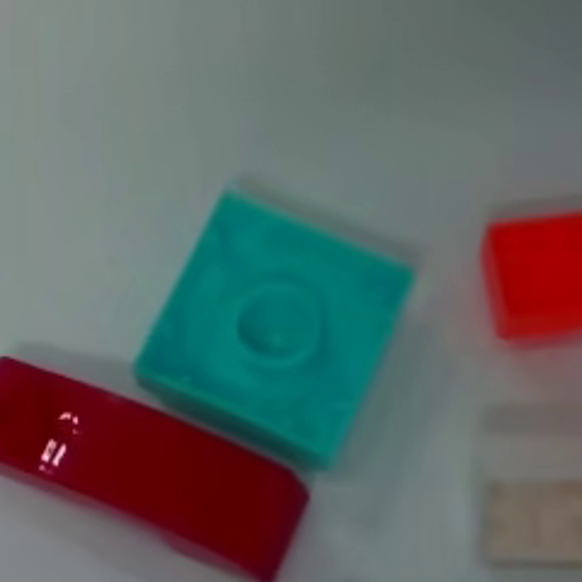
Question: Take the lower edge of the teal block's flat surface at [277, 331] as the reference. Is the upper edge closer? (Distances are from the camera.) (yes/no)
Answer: No

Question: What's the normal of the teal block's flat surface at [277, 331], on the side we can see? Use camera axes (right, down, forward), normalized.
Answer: (0.07, -0.36, -0.93)

